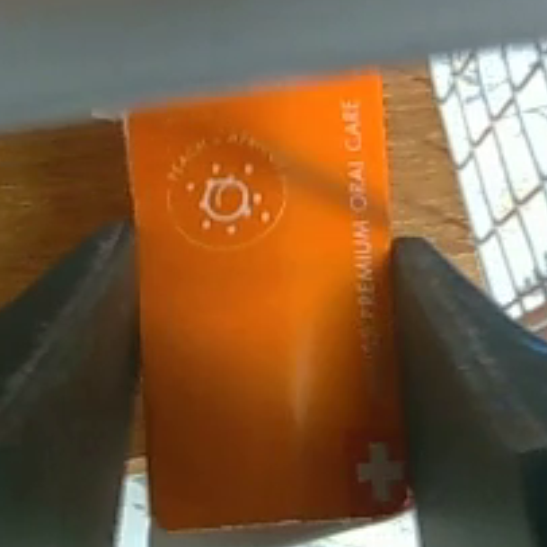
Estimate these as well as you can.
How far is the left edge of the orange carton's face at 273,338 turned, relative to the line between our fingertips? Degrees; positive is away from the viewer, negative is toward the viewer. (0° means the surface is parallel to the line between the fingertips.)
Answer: -1
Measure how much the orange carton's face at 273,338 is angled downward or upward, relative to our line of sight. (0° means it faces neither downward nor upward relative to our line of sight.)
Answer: 3 degrees up
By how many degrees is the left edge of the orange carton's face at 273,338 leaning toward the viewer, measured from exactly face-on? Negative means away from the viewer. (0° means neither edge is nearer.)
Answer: 1
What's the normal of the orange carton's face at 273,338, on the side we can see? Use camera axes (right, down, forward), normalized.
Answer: [0.01, -0.11, -0.99]
